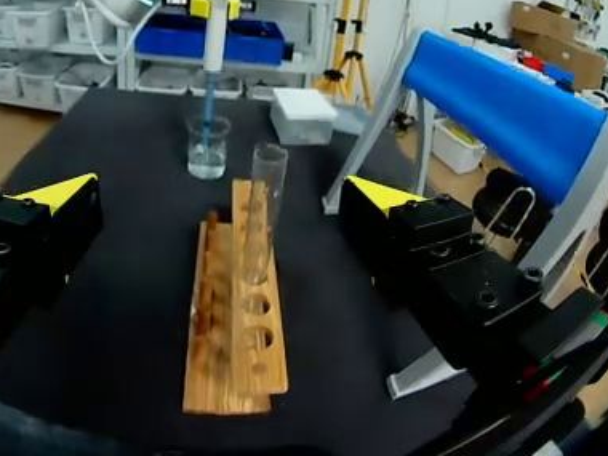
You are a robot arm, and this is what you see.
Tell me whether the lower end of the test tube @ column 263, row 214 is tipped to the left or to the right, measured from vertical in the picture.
Left.
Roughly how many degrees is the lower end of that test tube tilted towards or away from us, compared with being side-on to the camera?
Away by 44 degrees.
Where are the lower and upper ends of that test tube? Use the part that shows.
column 252, row 284 and column 272, row 143
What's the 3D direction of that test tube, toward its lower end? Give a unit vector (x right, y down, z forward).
(-0.16, 0.71, 0.69)
